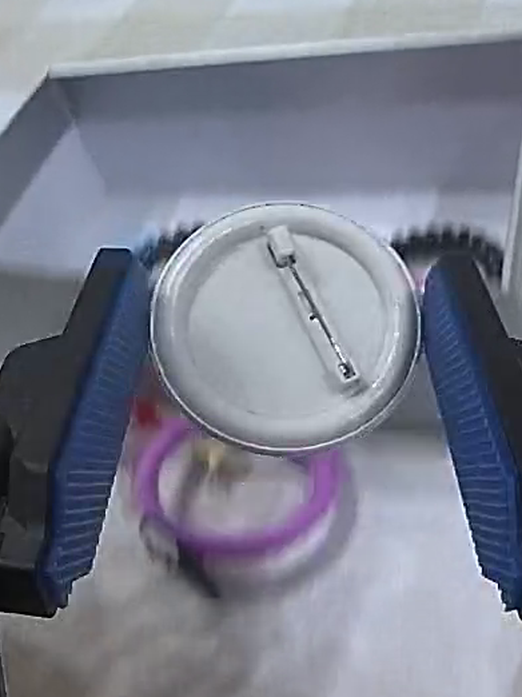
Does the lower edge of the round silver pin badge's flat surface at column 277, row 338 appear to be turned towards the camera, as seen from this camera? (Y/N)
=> Y
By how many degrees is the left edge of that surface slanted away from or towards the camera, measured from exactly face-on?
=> 1° towards.
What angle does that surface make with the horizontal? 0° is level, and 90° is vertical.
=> 26°.
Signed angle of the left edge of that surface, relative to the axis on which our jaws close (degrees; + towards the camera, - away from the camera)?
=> 1
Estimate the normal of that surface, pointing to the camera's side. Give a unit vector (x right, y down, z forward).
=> x=-0.01, y=-0.32, z=-0.95
